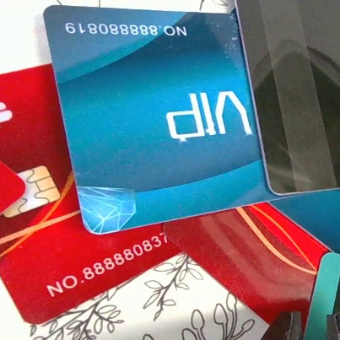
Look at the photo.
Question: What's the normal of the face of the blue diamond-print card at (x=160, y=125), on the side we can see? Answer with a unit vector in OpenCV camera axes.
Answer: (0.08, -0.27, -0.96)

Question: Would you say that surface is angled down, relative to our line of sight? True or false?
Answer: False

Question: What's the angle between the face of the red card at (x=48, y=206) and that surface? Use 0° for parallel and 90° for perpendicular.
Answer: 2 degrees

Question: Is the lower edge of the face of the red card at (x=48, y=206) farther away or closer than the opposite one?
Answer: Closer

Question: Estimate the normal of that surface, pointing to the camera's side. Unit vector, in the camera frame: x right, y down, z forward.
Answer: (0.07, -0.24, -0.97)

